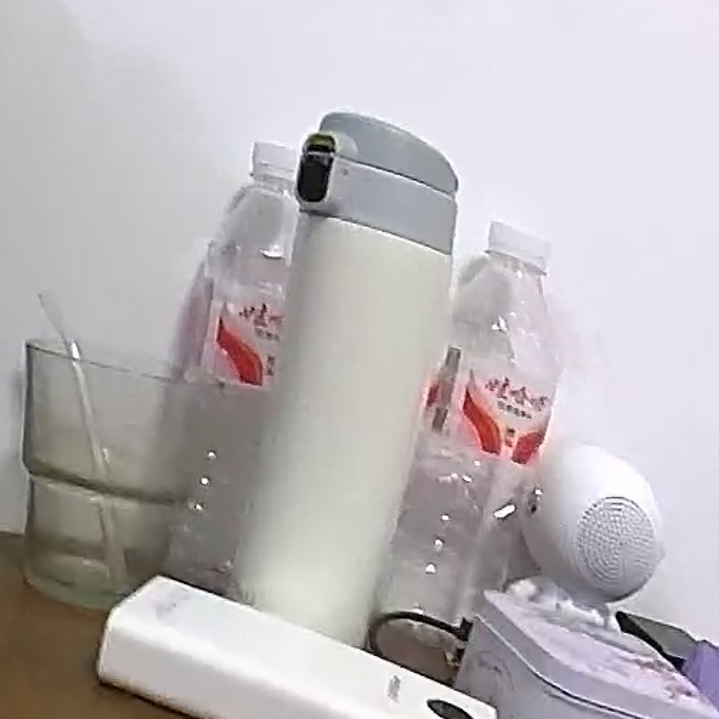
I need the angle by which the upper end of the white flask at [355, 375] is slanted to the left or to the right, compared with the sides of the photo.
10° right
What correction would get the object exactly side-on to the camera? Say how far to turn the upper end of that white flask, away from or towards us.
turn it 4° away from us
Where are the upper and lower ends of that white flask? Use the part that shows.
[388, 122] and [300, 627]
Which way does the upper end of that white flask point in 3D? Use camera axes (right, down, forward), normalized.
[0.23, -0.97, -0.05]
